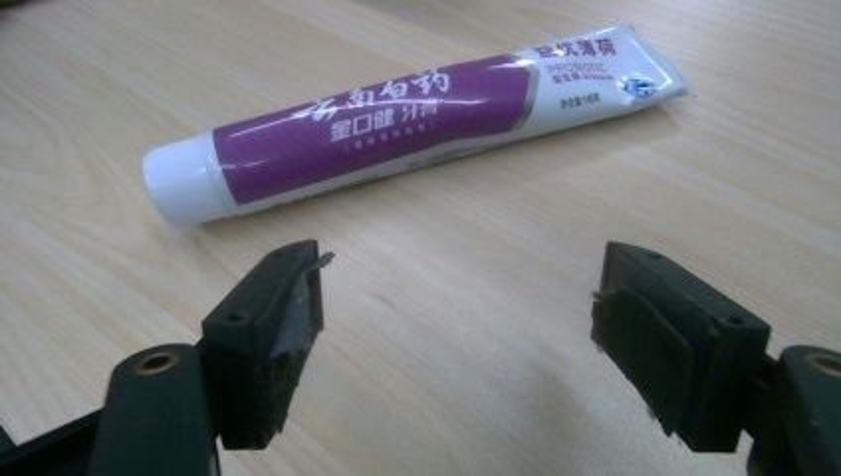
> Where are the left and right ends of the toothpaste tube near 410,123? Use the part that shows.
150,193 and 684,51
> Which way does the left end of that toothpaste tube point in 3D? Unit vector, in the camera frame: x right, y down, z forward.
x=-0.94, y=0.30, z=-0.18
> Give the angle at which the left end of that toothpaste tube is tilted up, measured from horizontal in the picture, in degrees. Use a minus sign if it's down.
-15
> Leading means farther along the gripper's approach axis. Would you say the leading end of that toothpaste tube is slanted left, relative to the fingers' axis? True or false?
false
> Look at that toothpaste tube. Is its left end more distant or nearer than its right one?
nearer
